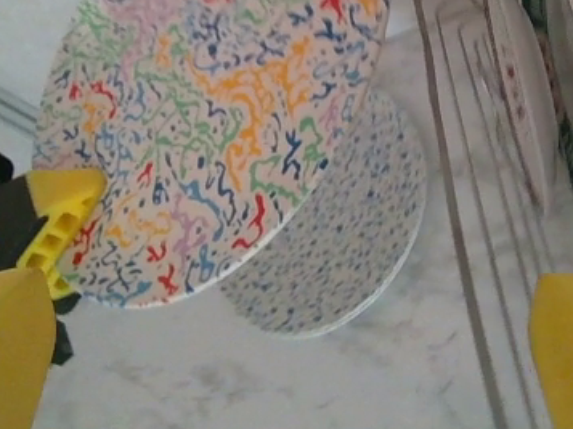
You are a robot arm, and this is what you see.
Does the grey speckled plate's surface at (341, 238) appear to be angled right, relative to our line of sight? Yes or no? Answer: no
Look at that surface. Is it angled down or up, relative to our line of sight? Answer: up
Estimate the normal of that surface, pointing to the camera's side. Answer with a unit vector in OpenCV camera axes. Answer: [-0.63, -0.36, -0.69]
